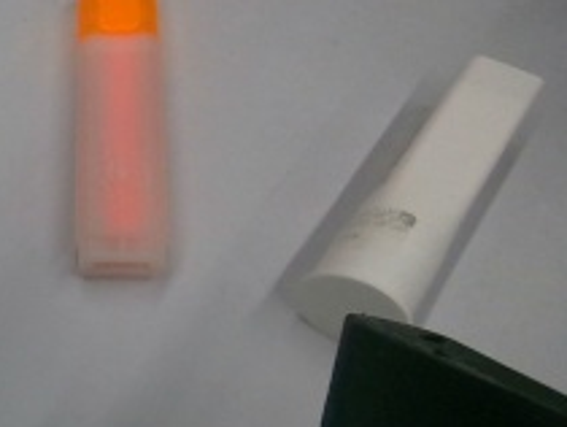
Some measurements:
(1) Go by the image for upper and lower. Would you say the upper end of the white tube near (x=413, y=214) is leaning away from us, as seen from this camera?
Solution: yes
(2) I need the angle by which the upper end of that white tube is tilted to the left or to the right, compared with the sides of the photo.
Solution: 34 deg to the right
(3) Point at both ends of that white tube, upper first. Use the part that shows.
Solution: (x=514, y=66) and (x=331, y=335)
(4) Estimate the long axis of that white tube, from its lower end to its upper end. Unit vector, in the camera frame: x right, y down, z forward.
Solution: (0.44, -0.64, 0.63)
